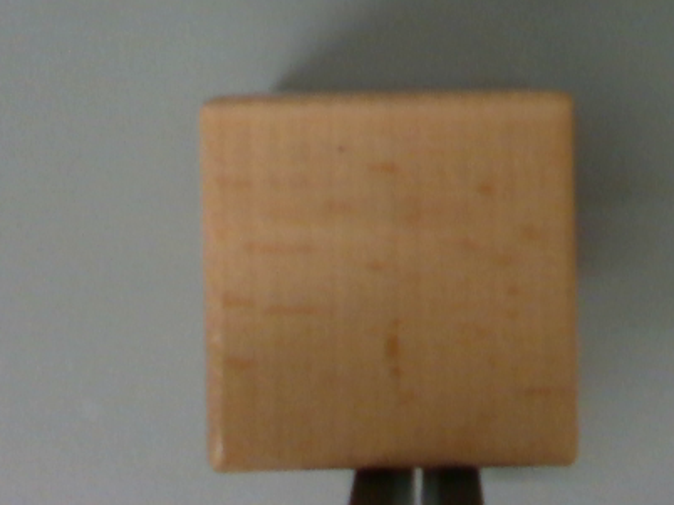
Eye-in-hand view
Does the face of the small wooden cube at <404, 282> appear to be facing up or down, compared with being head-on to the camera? down
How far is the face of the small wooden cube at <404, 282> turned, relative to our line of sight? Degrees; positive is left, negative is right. 1
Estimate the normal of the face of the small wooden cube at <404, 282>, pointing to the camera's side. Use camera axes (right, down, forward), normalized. [-0.09, 0.16, -0.98]
